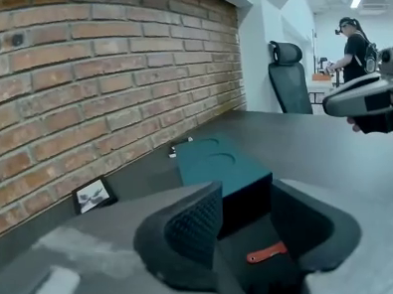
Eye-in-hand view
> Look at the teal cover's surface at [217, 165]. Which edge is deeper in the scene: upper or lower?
the upper edge
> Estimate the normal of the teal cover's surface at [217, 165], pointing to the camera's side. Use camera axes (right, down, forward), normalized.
x=-0.20, y=-0.85, z=-0.48
